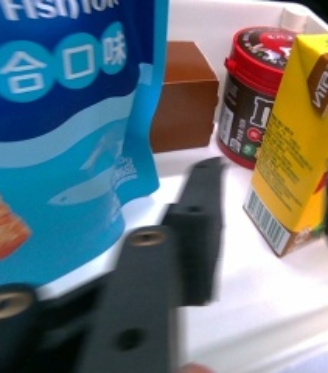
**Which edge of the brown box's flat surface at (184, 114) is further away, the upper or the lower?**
The lower edge

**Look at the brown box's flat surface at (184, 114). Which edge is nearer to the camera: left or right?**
The left edge

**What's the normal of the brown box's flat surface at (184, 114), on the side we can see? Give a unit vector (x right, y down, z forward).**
x=0.27, y=0.72, z=-0.64

